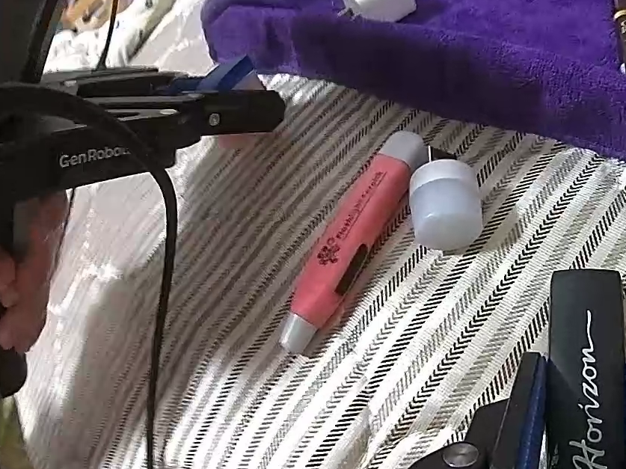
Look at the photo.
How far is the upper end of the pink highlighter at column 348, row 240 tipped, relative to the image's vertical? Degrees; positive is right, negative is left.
30
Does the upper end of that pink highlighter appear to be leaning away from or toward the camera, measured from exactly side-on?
away
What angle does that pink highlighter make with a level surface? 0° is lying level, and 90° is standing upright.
1 degree
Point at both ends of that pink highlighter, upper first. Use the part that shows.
column 416, row 134 and column 289, row 352
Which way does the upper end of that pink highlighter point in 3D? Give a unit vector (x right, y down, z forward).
[0.53, -0.83, 0.18]
